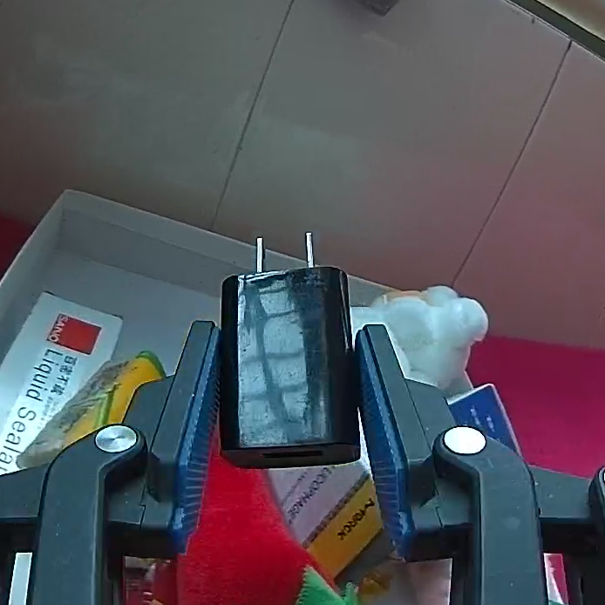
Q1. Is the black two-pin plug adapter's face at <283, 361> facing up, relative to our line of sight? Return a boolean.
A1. True

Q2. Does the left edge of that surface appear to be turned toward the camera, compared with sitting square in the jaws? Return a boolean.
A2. False

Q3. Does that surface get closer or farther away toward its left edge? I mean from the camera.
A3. Farther away.

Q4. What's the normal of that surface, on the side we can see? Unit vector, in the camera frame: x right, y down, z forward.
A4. (-0.13, -0.44, -0.89)

